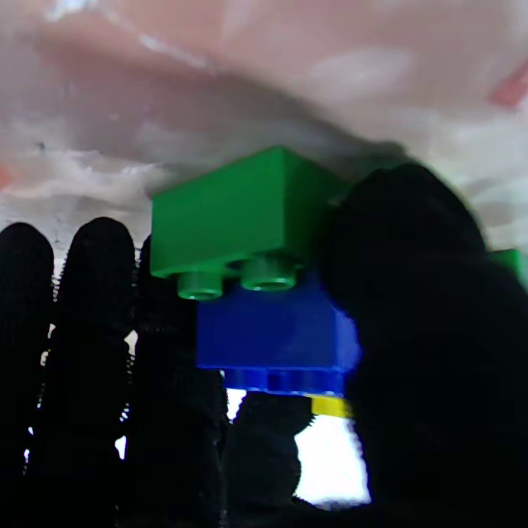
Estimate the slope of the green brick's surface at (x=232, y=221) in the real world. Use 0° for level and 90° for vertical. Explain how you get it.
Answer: Normal (right, down, forward): (-0.48, -0.14, -0.86)
Up: (0.02, 0.96, -0.28)
Result: 85 deg
